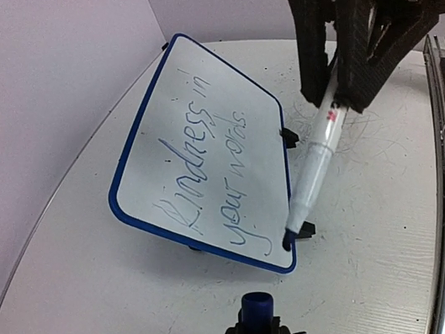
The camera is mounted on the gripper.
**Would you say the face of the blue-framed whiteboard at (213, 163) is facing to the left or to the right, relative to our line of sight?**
right

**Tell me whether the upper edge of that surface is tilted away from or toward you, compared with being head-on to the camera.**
away

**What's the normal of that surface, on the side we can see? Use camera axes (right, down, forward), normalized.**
(0.62, -0.45, -0.64)

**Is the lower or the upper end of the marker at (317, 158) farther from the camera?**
upper

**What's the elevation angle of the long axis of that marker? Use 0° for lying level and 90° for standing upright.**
22°

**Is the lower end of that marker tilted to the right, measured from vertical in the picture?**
no

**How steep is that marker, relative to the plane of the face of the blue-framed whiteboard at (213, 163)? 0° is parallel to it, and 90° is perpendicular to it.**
34°

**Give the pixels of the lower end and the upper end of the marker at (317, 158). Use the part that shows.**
(286, 250) and (345, 65)

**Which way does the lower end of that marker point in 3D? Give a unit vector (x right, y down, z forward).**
(-0.34, 0.93, -0.11)

